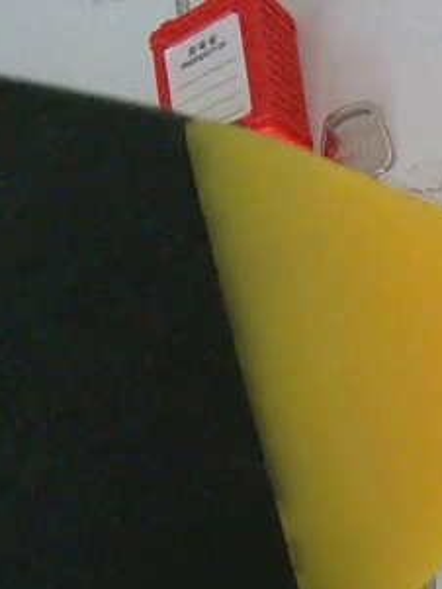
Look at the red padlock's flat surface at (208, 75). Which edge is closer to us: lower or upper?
lower

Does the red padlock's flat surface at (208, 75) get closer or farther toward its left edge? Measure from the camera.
farther

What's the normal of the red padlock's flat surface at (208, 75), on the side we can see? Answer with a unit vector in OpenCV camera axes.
(-0.66, -0.22, -0.72)

